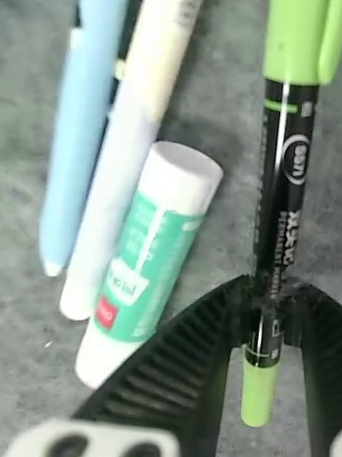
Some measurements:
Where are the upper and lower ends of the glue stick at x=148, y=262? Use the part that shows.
x=196, y=150 and x=94, y=388

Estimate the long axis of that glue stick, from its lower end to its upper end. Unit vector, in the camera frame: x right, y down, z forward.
(0.34, -0.81, -0.48)

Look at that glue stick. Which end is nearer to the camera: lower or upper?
upper

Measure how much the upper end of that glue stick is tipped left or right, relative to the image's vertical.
right by 23 degrees

